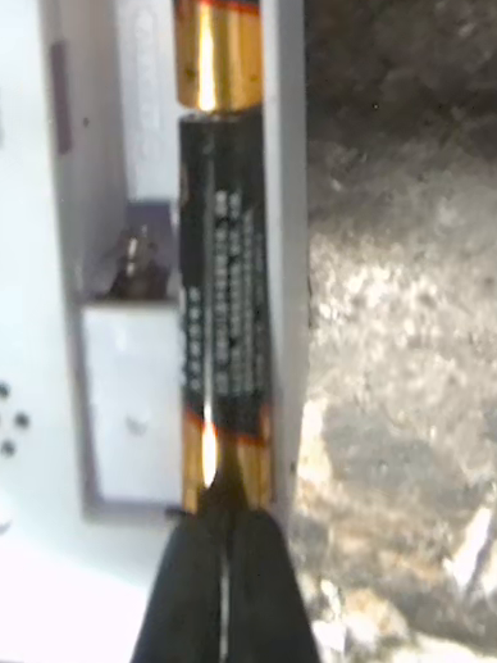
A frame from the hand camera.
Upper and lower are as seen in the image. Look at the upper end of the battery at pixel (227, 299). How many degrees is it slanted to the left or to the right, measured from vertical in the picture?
1 deg left.
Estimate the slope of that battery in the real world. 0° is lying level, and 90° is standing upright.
8 deg.
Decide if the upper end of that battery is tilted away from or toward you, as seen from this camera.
Toward.
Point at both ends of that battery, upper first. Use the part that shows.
(222, 111) and (232, 509)
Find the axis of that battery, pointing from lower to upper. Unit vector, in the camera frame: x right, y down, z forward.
(-0.02, -0.92, -0.38)
